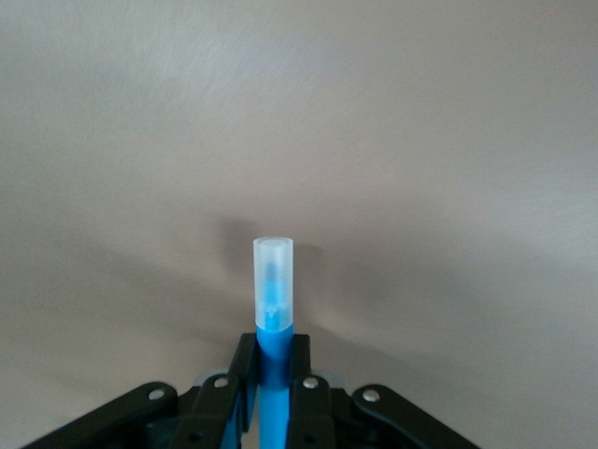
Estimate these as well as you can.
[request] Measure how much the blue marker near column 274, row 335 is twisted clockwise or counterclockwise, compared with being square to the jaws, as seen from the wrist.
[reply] 2° clockwise.
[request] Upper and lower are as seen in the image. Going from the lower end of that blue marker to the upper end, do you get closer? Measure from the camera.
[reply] Yep.
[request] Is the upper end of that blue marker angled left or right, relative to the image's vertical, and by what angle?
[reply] 0°.
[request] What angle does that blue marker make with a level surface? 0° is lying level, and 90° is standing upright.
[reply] 4°.
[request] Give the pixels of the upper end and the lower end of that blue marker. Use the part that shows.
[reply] column 275, row 237 and column 274, row 448
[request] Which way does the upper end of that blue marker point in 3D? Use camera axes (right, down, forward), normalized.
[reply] [0.01, -0.99, -0.10]
